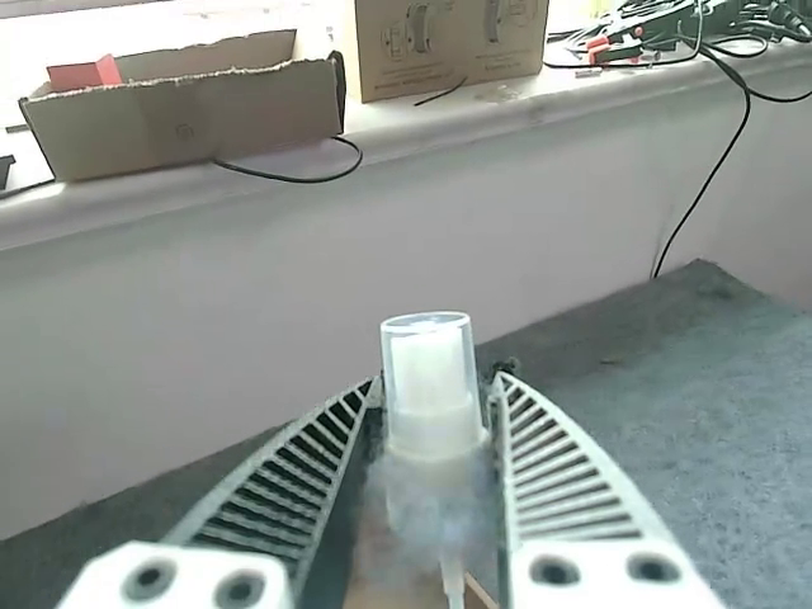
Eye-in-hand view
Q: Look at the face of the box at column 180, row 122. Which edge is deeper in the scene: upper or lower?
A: lower
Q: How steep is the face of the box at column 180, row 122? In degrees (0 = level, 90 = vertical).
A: 80 deg
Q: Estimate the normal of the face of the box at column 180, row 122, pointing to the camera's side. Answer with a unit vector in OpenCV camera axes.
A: [0.30, 0.64, -0.71]
